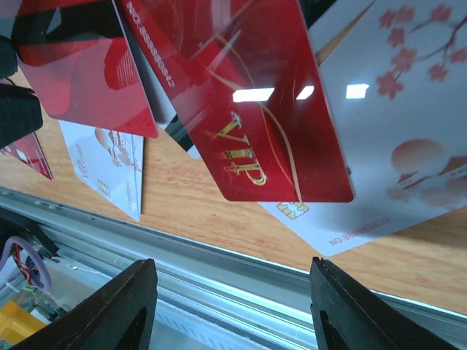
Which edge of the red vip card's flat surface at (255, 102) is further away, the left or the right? The left edge.
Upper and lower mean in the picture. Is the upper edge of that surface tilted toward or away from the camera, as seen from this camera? Toward the camera.
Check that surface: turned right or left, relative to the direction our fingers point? Left.
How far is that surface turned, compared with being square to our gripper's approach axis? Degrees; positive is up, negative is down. -18
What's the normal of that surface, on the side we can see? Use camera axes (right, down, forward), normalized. [-0.46, 0.62, -0.64]
